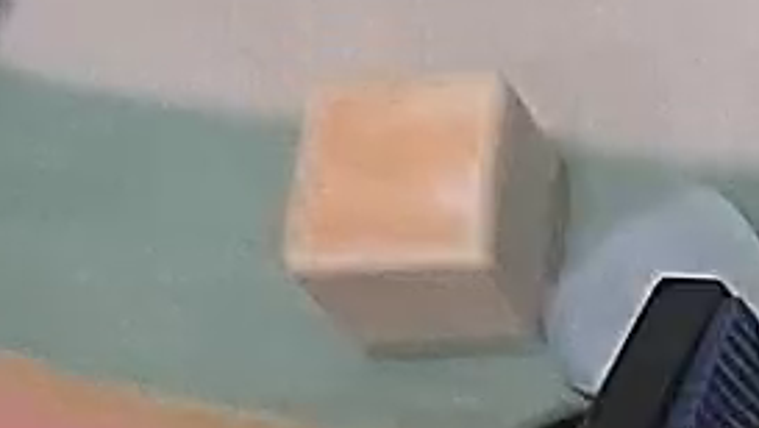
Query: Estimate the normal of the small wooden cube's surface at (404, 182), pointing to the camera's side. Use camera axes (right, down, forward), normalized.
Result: [-0.40, -0.44, -0.80]
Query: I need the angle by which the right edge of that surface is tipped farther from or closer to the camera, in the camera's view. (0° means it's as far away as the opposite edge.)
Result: 26° closer
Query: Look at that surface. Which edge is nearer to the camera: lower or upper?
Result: lower
